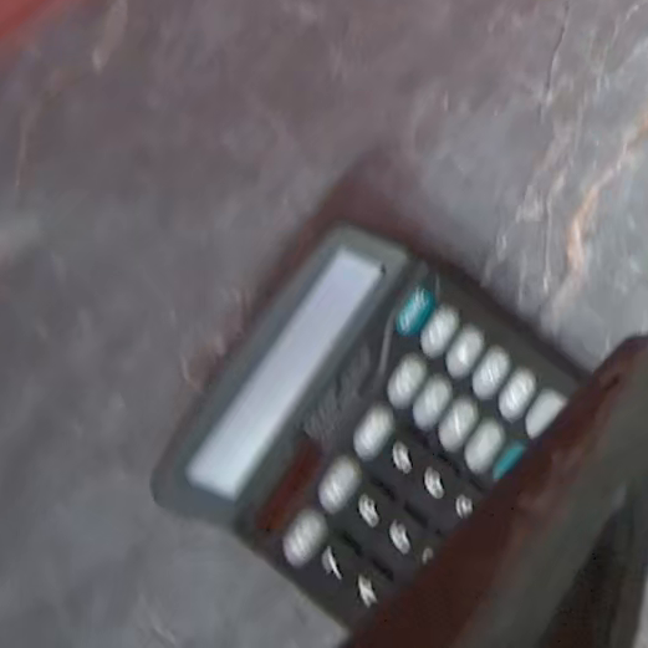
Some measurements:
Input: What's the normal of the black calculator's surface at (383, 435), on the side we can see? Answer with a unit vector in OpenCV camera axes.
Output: (-0.57, 0.15, -0.81)
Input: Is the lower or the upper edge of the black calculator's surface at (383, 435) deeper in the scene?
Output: Lower
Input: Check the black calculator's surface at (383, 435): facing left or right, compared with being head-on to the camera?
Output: Left
